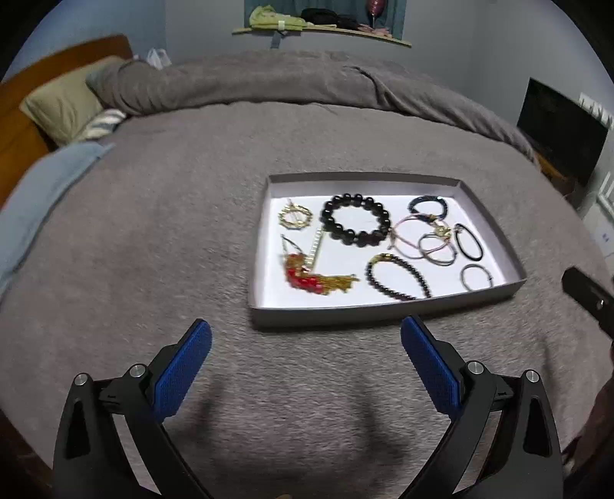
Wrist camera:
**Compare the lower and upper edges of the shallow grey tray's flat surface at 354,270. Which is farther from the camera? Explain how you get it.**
Normal (right, down, forward): (-0.01, -0.65, -0.76)
Result: The upper edge.

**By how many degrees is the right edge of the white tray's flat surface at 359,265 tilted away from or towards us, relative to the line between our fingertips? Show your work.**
Normal (right, down, forward): (-0.01, -0.65, -0.76)
Line between the fingertips: (1.00, 0.01, 0.01)
Result: 1 degree towards us.

